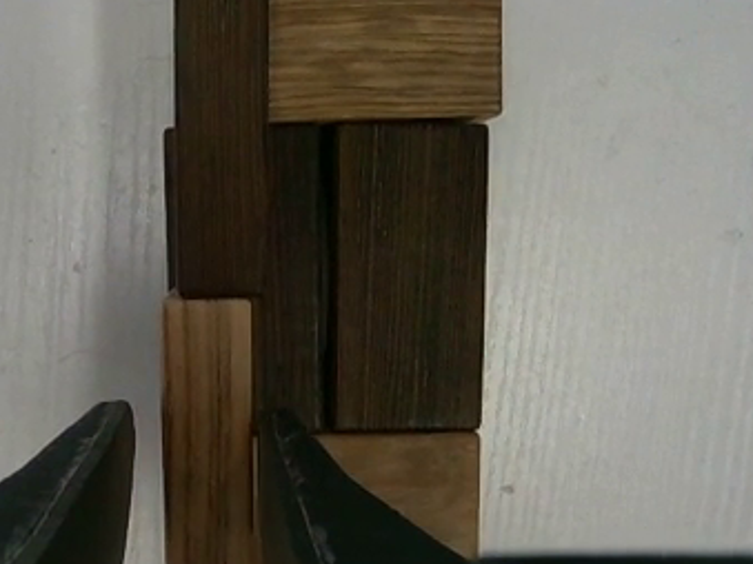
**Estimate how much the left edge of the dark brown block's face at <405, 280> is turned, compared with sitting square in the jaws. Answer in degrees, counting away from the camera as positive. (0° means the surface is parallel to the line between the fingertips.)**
-1

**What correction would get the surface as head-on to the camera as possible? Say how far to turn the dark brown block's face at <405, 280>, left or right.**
Turn it 12° left

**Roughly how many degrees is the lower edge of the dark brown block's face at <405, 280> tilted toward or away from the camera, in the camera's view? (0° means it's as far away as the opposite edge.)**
4° away

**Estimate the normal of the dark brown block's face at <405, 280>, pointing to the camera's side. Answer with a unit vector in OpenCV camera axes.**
[0.18, 0.06, -0.98]

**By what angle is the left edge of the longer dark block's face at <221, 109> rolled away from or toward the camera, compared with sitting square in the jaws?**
0°

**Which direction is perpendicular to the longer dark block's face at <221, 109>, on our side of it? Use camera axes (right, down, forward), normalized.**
[0.16, 0.07, -0.98]

